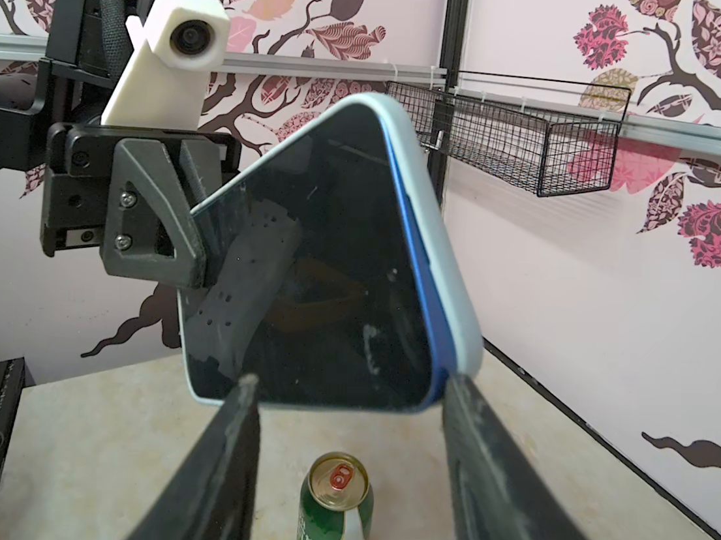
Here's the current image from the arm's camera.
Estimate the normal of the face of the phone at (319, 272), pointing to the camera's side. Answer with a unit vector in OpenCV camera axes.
x=-0.74, y=0.14, z=-0.65

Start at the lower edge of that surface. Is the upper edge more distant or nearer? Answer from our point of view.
Nearer.

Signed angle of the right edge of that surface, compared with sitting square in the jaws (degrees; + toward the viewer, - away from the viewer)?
50

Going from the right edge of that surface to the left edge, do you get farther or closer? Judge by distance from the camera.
Farther.

